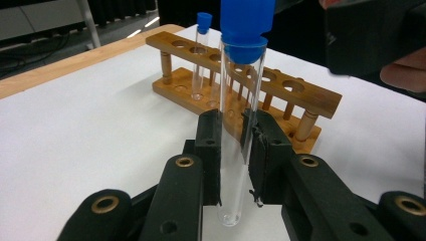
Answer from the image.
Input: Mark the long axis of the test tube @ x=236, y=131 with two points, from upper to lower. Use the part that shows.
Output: x=243, y=38 and x=229, y=226
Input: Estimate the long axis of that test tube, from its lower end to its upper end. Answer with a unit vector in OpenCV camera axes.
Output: (0.00, -0.84, -0.54)
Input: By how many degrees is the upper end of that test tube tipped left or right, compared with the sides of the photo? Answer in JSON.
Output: {"direction": "right", "degrees": 4}
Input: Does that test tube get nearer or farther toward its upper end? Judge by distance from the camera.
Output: Nearer
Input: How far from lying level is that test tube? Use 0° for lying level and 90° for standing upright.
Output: 79 degrees
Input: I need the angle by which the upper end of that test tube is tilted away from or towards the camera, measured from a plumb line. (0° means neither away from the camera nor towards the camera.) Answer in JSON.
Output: {"direction": "away", "degrees": 9}
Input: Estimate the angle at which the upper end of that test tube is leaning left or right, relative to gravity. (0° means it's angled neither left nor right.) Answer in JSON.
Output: {"direction": "left", "degrees": 5}
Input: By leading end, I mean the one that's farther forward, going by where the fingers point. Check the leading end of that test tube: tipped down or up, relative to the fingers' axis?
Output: Down
